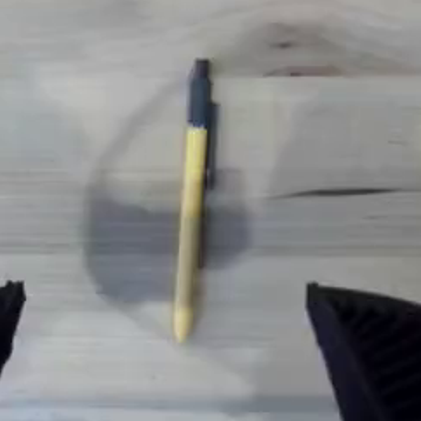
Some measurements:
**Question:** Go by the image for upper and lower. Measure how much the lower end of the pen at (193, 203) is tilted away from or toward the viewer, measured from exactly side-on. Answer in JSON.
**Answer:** {"direction": "away", "degrees": 7}

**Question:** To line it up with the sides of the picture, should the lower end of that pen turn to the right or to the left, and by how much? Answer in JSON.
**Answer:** {"turn": "right", "degrees": 5}

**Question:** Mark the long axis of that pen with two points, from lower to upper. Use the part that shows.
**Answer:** (181, 342) and (205, 59)

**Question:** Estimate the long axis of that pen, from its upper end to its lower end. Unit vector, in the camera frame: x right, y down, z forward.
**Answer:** [-0.09, 0.99, 0.13]

